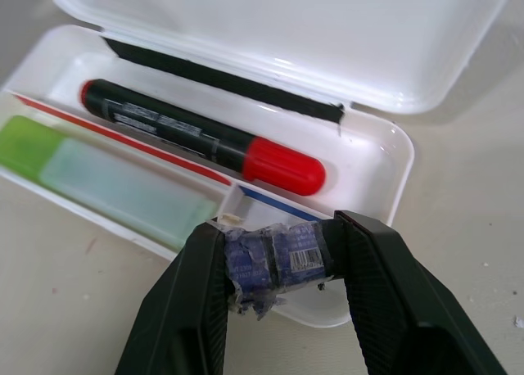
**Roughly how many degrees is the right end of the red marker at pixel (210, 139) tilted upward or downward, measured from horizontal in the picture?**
22° downward.

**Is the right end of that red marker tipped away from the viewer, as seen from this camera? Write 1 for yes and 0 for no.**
0

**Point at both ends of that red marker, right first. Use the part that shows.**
(324, 184) and (80, 88)

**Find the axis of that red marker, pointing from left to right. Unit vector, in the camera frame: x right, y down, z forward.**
(0.91, 0.38, -0.20)

